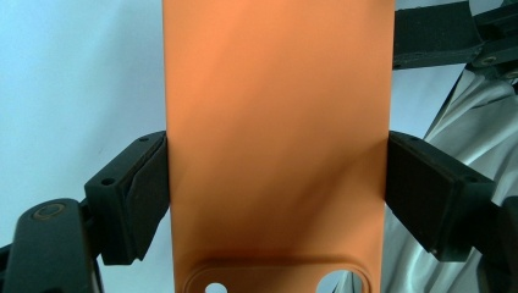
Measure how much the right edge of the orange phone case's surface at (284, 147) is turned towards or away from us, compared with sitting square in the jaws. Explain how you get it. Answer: Normal (right, down, forward): x=0.02, y=0.12, z=-0.99
Line between the fingertips: x=1.00, y=0.00, z=0.00
Result: Away by 1°
